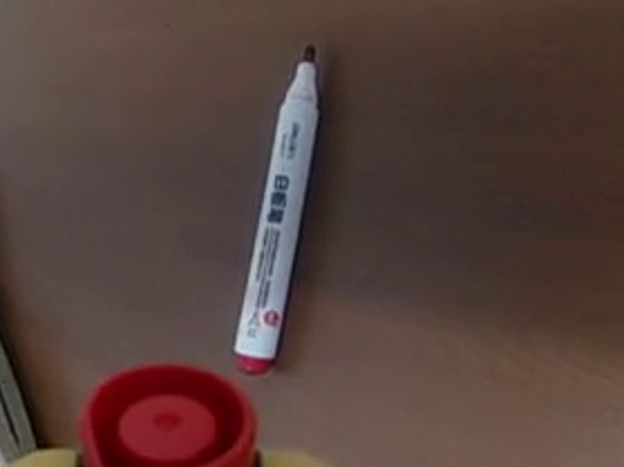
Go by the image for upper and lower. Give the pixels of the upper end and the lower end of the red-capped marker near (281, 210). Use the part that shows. (309, 45) and (251, 374)
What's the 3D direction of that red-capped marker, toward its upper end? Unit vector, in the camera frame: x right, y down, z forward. [0.17, -0.99, -0.01]
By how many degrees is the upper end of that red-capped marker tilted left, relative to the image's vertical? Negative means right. -10
